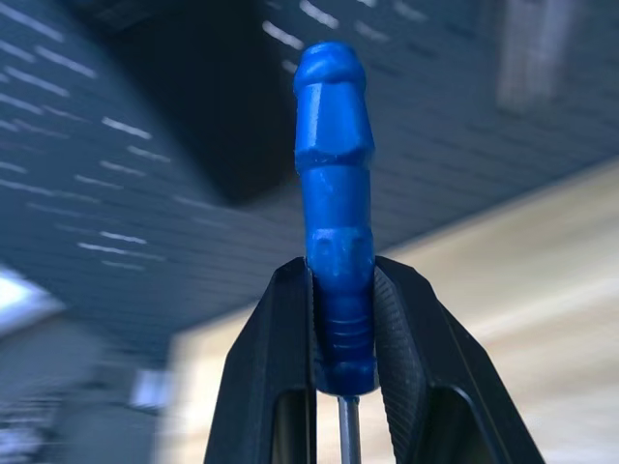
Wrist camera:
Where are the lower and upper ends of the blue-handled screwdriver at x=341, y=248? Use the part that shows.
x=350, y=463 and x=330, y=42
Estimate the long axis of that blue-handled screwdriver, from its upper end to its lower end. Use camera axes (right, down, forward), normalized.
(0.05, 1.00, -0.02)
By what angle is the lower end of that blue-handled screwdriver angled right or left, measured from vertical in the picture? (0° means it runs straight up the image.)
right by 3°
